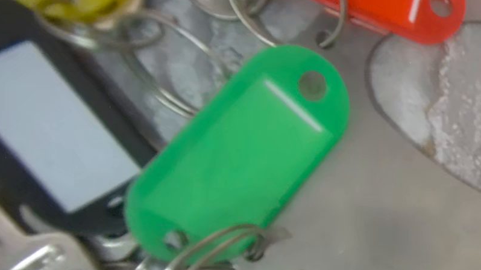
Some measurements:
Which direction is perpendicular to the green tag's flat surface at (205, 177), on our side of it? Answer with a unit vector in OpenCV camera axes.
x=-0.14, y=0.07, z=-0.99
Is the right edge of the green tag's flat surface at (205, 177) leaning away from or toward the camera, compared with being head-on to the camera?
toward
